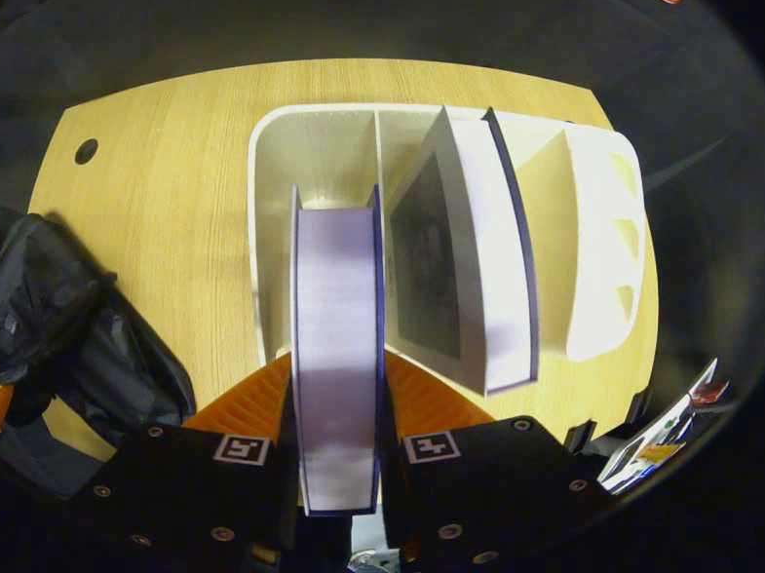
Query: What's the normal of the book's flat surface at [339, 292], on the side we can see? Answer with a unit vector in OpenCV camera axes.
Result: x=0.12, y=-0.10, z=-0.99
